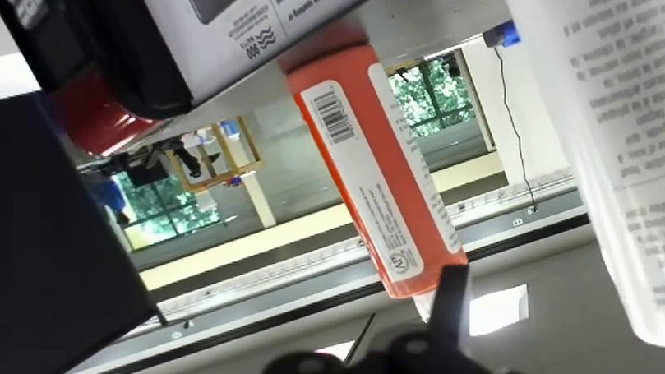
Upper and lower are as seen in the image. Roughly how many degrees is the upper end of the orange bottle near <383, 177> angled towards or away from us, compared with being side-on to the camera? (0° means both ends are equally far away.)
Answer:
5 deg towards
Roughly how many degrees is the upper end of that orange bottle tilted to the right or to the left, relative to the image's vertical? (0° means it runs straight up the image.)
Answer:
26 deg left
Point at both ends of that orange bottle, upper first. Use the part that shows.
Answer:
<323, 56> and <439, 291>
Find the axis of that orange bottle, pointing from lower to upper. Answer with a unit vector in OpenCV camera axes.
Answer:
x=-0.44, y=-0.90, z=-0.06
